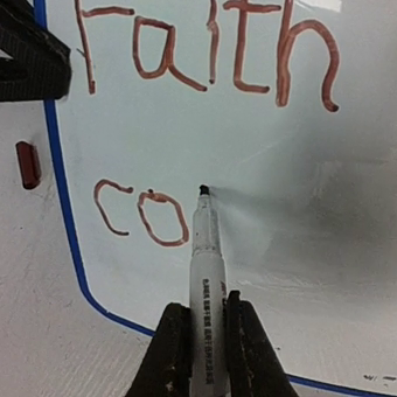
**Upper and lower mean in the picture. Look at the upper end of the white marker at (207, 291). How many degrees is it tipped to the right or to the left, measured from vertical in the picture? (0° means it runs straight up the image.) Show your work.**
Ends: upper (204, 186); lower (209, 396)
Result: 1° left

